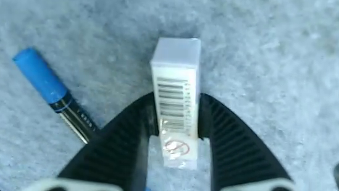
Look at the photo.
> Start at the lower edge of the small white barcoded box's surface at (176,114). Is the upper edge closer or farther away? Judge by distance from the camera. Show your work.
Normal (right, down, forward): [-0.16, 0.73, -0.66]
Result: Closer
